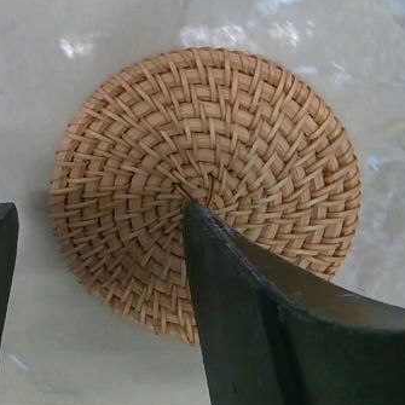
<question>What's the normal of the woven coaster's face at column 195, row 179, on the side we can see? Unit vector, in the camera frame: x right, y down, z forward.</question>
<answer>x=0.11, y=0.22, z=-0.97</answer>
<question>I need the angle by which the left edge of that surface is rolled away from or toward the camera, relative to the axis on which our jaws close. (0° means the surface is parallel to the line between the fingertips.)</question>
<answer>5° away.</answer>
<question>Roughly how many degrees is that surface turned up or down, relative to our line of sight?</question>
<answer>10° down.</answer>
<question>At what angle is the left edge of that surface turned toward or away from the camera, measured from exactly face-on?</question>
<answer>6° toward.</answer>
